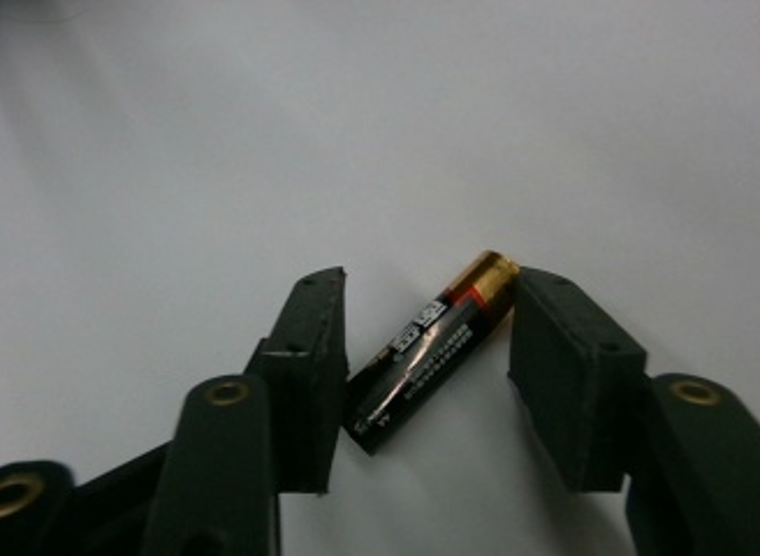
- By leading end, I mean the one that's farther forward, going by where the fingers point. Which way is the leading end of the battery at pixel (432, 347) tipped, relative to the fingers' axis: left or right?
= Right
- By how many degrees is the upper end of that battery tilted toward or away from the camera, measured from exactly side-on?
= 18 deg away from the camera
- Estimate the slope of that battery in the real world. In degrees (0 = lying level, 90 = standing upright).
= 3 deg
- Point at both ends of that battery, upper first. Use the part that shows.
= (511, 260) and (351, 435)
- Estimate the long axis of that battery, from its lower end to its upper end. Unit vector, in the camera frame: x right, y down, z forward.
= (0.68, -0.66, 0.32)
